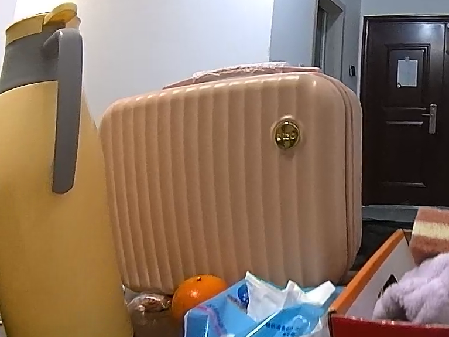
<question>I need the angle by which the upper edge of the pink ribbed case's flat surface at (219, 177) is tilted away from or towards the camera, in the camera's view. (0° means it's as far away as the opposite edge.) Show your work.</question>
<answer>Normal (right, down, forward): [-0.47, 0.11, -0.88]
Result: towards by 8°</answer>
